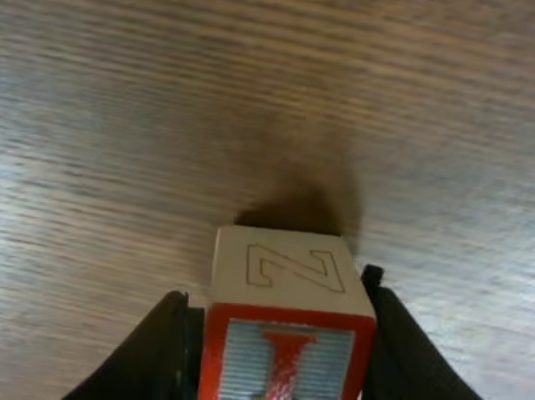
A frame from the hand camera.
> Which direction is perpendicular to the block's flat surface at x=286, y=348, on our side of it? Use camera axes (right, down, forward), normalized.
x=0.06, y=0.33, z=-0.94
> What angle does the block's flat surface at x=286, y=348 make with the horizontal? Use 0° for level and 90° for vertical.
9°
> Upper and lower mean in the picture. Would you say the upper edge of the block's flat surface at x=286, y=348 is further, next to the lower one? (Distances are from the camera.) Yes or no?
no
